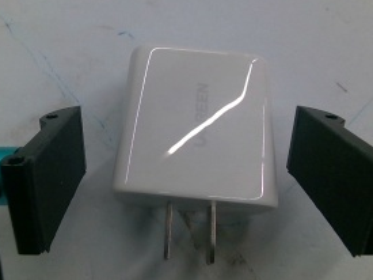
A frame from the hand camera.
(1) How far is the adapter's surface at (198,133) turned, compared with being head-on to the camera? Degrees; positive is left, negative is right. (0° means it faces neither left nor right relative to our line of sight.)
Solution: -9
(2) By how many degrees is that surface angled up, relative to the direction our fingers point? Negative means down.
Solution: 40
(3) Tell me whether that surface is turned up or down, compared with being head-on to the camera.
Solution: up
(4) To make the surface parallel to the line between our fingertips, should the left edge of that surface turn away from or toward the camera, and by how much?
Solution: turn it away from the camera by 2°
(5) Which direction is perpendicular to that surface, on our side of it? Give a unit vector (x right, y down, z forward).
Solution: x=0.11, y=-0.32, z=-0.94
